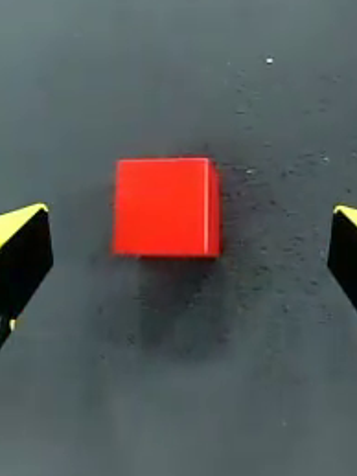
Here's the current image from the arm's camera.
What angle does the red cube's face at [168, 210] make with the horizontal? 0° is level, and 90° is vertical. 2°.
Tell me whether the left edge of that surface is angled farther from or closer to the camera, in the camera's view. Farther.
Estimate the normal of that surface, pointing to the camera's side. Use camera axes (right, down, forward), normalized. (-0.21, -0.06, -0.98)
